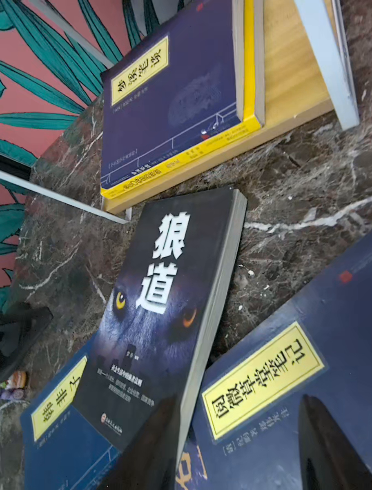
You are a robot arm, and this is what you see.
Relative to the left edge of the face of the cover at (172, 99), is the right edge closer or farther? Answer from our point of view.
closer
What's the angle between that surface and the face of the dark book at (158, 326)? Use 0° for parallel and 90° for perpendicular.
14 degrees
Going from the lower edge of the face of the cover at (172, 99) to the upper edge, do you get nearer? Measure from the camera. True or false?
false
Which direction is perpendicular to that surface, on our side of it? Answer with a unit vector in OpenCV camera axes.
(-0.72, -0.16, -0.67)
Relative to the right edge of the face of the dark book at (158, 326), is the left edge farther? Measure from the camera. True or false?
true
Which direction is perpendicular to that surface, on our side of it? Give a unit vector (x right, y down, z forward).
(-0.71, -0.39, -0.59)
